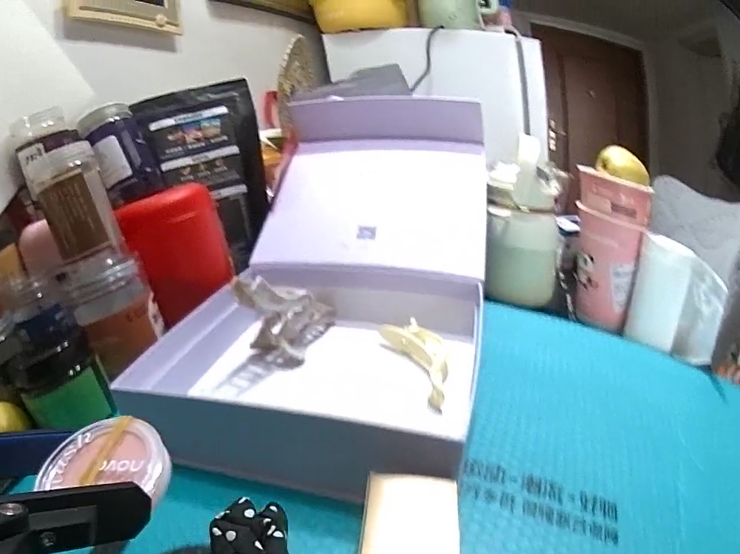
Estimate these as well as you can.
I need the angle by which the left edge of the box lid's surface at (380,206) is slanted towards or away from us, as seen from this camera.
away from us by 12 deg
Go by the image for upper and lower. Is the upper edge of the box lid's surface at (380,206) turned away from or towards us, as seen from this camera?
away from us
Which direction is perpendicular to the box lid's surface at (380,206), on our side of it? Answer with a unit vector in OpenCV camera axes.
x=-0.15, y=-0.63, z=-0.76
